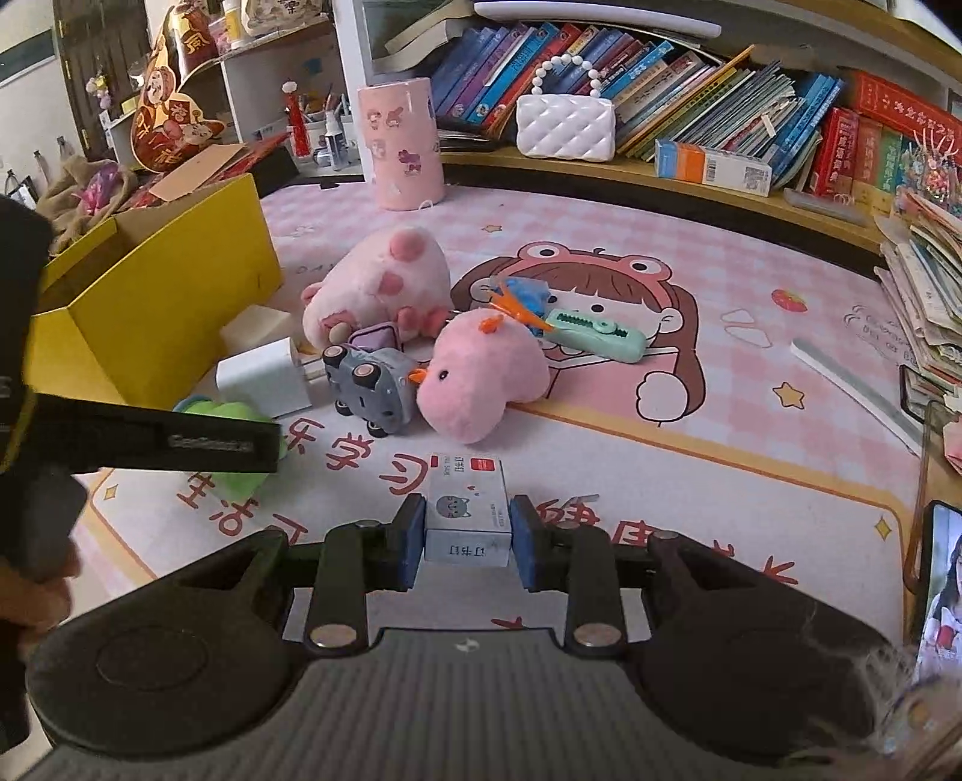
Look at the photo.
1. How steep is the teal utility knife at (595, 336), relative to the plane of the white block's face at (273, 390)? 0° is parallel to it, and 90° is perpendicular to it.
48 degrees.
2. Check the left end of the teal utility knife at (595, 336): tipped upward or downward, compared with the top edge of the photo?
Up.
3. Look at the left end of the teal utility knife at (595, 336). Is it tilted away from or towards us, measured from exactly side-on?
Away.
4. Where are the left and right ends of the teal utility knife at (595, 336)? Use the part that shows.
(543, 322) and (647, 351)
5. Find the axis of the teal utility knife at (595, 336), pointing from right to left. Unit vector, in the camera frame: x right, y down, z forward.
x=-0.88, y=-0.29, z=0.39
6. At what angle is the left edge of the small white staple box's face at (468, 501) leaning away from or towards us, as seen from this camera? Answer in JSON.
{"direction": "towards", "degrees": 6}
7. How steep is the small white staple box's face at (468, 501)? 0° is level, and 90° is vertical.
22 degrees.
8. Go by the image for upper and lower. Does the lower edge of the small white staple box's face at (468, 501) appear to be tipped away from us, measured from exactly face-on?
Nope.
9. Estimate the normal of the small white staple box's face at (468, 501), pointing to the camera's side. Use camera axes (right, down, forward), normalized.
x=0.08, y=-0.92, z=-0.39
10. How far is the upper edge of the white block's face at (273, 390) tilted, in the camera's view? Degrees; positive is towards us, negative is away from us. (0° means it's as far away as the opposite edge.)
38
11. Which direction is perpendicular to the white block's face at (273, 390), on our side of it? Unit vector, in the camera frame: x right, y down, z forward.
x=0.33, y=0.61, z=-0.72
